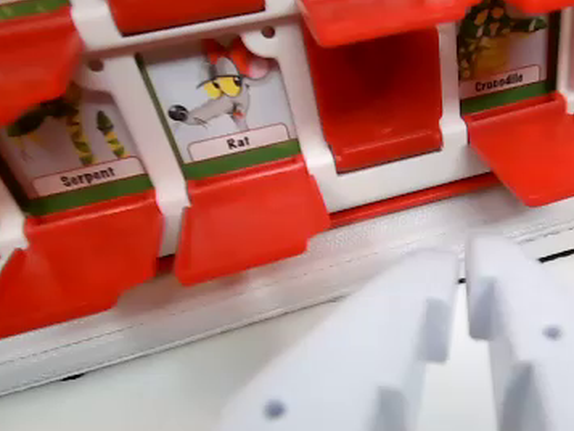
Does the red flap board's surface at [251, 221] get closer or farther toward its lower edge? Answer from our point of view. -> Closer
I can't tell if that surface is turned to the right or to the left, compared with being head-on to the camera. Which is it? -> To the left
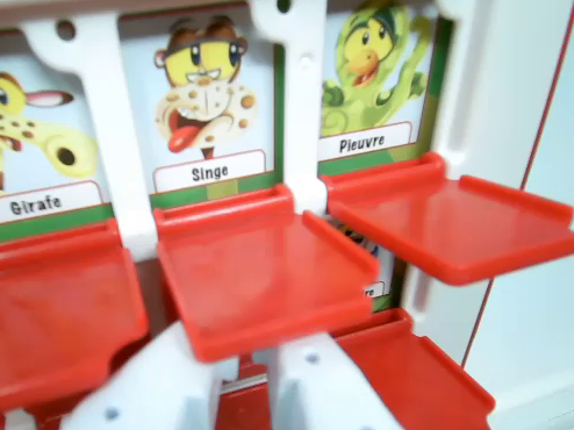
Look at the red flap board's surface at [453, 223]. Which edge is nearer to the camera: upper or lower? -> The lower edge
